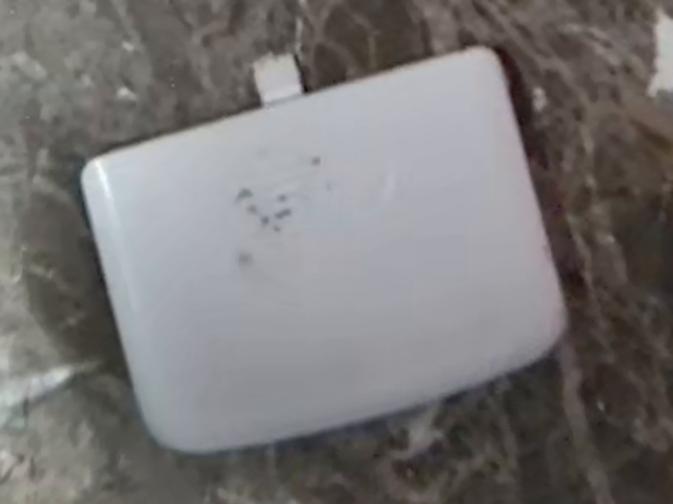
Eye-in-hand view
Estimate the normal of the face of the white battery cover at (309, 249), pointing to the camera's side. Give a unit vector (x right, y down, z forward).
(-0.02, 0.24, -0.97)

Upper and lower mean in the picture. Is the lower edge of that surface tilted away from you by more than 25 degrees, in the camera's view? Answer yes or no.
No

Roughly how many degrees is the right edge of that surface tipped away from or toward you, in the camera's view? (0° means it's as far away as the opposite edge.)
Toward by 3 degrees

